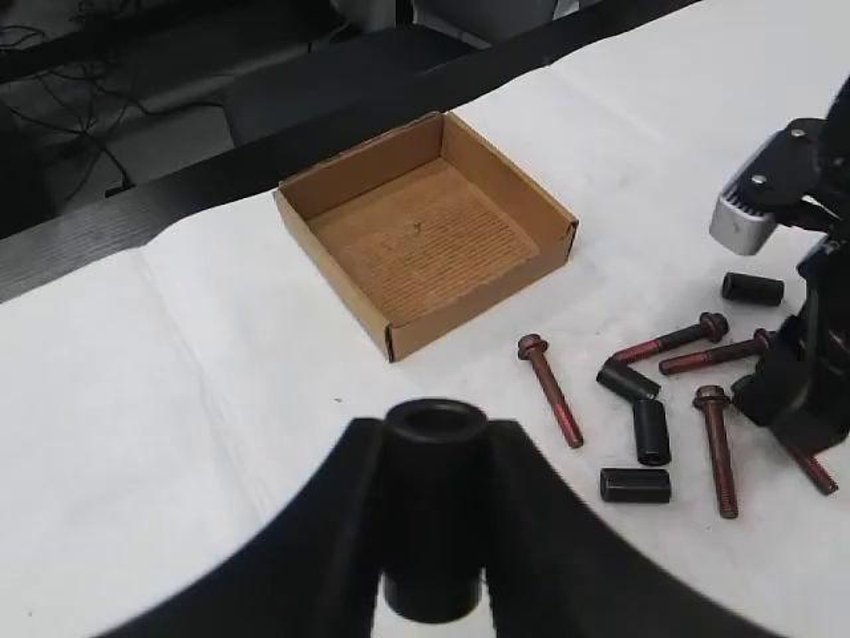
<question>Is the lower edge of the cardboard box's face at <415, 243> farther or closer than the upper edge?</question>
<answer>closer</answer>
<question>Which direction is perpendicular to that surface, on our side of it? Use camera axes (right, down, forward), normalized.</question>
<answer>[-0.04, -0.59, -0.81]</answer>
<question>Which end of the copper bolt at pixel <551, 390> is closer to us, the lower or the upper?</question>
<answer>the lower end</answer>
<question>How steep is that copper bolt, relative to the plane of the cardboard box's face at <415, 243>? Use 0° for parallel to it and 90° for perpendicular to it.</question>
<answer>5°</answer>
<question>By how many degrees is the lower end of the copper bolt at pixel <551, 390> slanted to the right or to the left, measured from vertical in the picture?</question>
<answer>25° to the right</answer>
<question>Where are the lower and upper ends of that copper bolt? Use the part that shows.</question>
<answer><578, 447> and <526, 335></answer>
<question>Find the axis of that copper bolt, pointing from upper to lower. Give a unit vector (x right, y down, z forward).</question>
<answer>[0.30, 0.81, -0.50]</answer>
